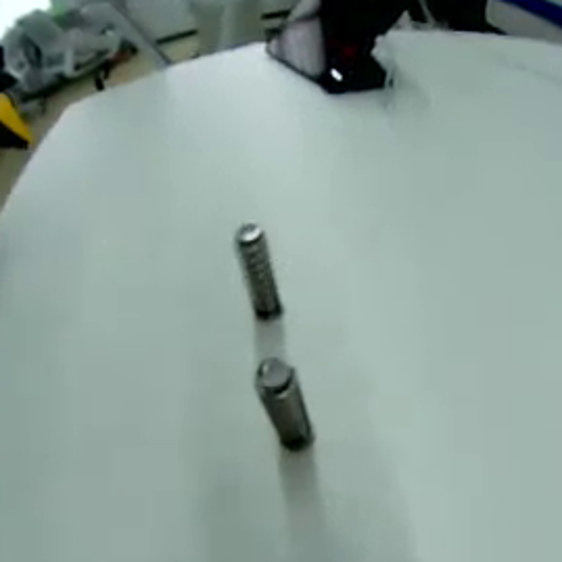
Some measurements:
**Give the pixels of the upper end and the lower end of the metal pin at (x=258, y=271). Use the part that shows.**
(x=247, y=224) and (x=270, y=318)

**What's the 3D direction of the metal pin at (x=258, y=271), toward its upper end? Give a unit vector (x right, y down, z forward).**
(-0.14, -0.69, -0.71)

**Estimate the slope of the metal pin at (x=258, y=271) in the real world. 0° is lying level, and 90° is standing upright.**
88 degrees

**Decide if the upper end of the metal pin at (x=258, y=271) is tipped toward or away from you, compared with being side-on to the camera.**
toward

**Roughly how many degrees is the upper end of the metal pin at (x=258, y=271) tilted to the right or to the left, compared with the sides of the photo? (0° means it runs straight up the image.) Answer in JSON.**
{"direction": "left", "degrees": 14}

